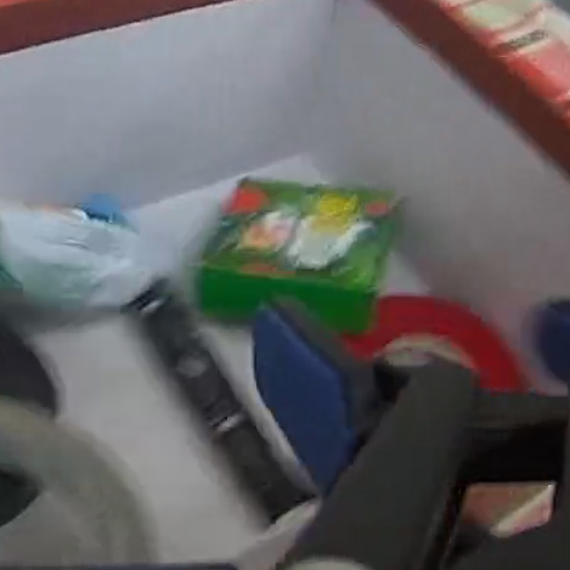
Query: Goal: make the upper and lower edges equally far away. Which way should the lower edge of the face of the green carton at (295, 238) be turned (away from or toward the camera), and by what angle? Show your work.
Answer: Normal (right, down, forward): [0.02, -0.71, -0.70]
Result: Turn it 48° away from the camera
